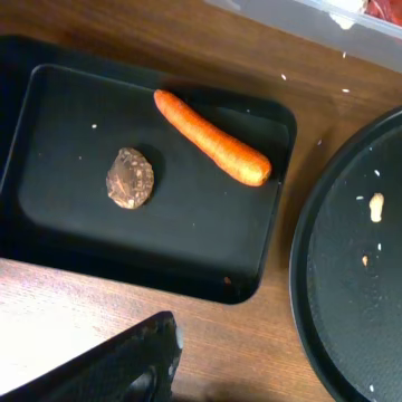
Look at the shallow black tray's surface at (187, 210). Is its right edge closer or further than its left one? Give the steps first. Normal (right, down, forward): (-0.31, -0.02, -0.95)
Result: Closer
